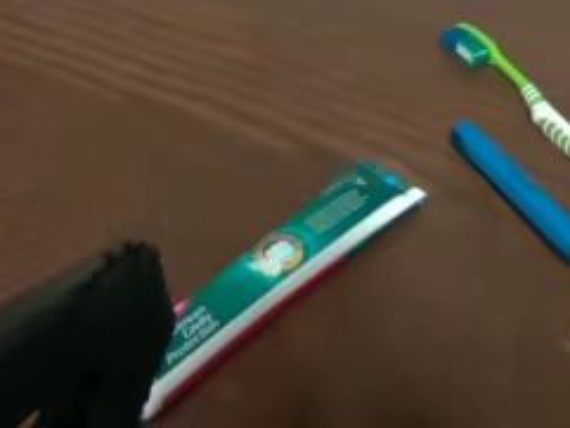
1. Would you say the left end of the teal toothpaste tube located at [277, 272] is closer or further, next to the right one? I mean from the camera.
closer
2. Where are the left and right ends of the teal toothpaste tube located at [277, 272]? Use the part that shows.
[128, 398] and [403, 166]
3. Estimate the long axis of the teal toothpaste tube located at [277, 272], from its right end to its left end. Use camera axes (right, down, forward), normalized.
(-0.66, 0.50, -0.56)
